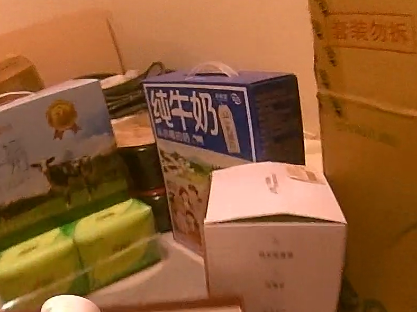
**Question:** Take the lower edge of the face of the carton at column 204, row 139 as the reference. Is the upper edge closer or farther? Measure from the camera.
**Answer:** closer

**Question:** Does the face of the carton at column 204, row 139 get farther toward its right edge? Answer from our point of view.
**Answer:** no

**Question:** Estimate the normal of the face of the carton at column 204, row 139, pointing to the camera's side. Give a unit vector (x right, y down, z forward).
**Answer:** x=-0.75, y=0.28, z=-0.60

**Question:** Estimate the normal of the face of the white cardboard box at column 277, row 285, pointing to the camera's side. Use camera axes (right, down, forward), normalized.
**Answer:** x=-0.06, y=0.30, z=-0.95

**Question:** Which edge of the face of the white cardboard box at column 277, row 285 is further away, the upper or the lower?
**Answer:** the lower edge

